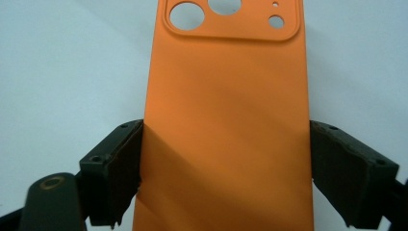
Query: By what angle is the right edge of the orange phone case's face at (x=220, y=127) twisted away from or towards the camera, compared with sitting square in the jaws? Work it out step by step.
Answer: Normal (right, down, forward): (-0.01, -0.17, -0.98)
Line between the fingertips: (1.00, 0.01, 0.01)
Result: 1 degree towards the camera
